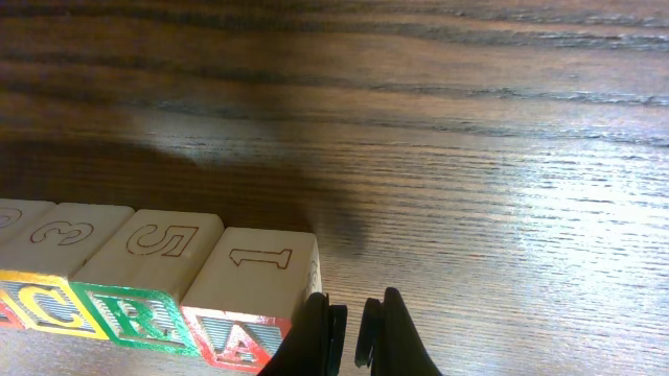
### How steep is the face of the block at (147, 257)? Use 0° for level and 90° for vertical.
85 deg

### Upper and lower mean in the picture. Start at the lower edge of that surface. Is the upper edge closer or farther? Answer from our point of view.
farther

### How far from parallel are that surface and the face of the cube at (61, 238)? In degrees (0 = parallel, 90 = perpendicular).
2 deg

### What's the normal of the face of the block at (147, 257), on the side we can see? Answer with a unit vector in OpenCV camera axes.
[-0.04, -0.77, -0.63]

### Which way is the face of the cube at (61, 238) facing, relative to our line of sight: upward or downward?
up

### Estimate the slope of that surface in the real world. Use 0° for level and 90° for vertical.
87 deg

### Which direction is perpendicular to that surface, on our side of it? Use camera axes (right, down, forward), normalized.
[-0.03, -0.79, -0.61]

